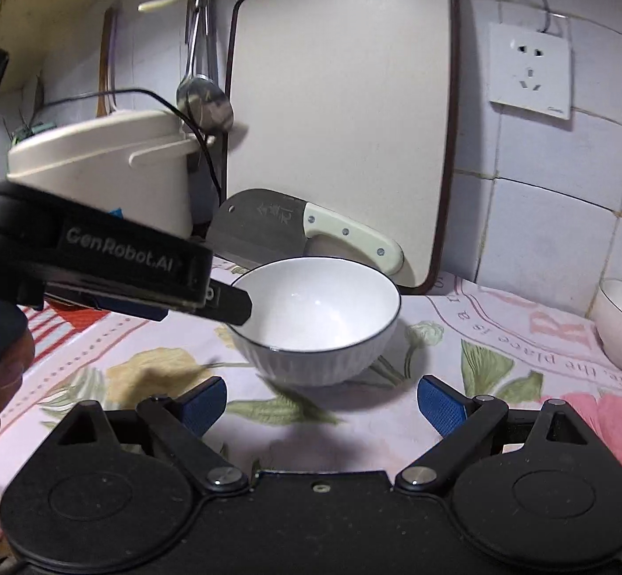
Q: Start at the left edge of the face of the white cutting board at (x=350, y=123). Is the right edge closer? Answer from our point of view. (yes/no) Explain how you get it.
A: Normal (right, down, forward): x=-0.50, y=0.29, z=-0.82
Result: Yes
